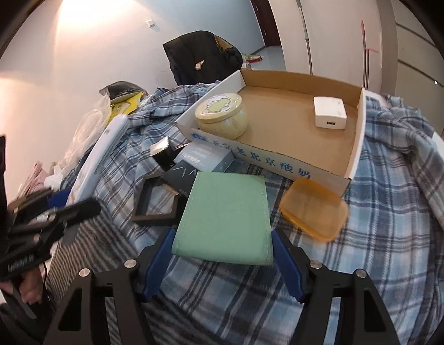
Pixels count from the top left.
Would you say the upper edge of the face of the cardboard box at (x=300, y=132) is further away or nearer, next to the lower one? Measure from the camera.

Further away.

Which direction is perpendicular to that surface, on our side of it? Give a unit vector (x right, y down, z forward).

(-0.34, -0.56, -0.75)

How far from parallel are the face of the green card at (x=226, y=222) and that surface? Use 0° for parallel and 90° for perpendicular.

25°.

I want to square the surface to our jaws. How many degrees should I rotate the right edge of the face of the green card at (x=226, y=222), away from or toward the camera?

0°.

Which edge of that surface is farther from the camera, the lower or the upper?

The upper edge.

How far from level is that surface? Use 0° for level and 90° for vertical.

23°.

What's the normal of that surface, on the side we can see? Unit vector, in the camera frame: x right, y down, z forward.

(0.00, -0.79, -0.61)

